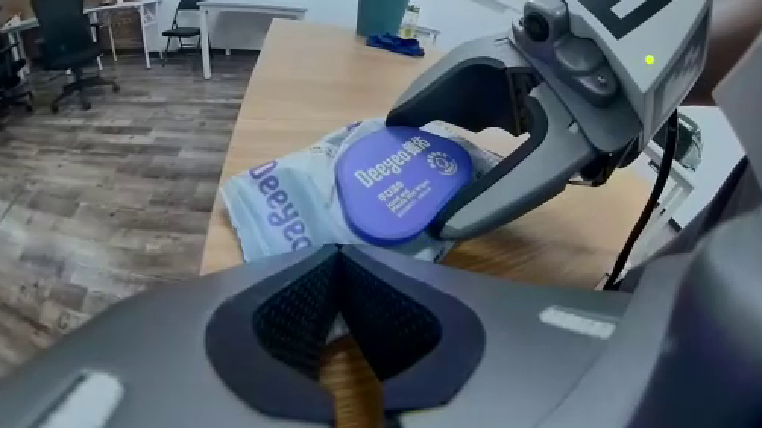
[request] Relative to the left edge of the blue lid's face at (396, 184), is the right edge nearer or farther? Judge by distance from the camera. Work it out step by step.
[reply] Normal (right, down, forward): (0.30, -0.48, -0.82)
Result: farther
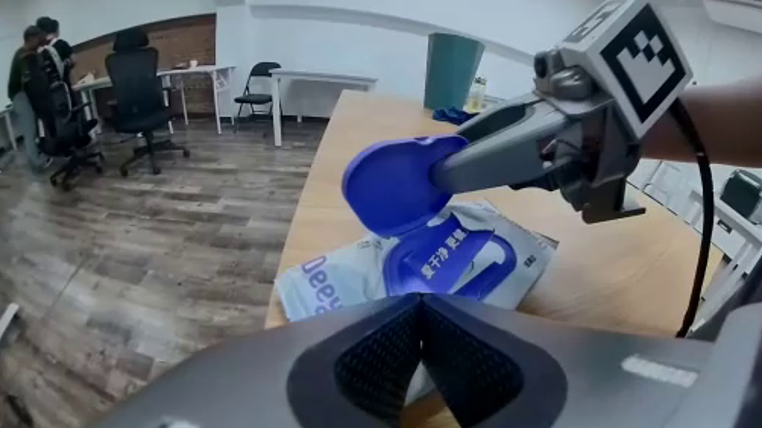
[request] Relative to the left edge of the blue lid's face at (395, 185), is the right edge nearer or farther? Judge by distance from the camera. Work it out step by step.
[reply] Normal (right, down, forward): (0.27, 0.51, -0.82)
Result: farther
